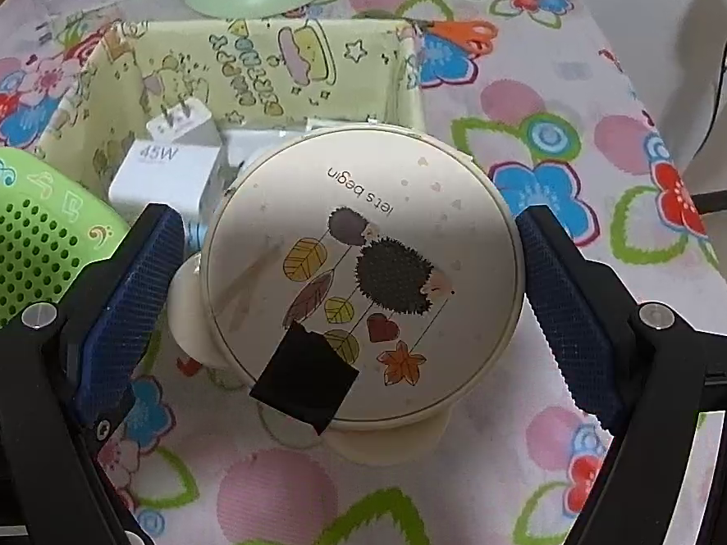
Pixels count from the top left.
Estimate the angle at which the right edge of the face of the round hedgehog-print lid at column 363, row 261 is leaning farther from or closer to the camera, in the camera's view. 1 degree farther from the camera.
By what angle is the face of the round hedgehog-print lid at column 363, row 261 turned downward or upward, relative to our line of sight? 14 degrees upward.
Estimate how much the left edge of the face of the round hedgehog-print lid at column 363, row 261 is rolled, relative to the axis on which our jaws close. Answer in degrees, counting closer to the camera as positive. 0
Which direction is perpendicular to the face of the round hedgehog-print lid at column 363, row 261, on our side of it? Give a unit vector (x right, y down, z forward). x=0.02, y=-0.23, z=-0.97
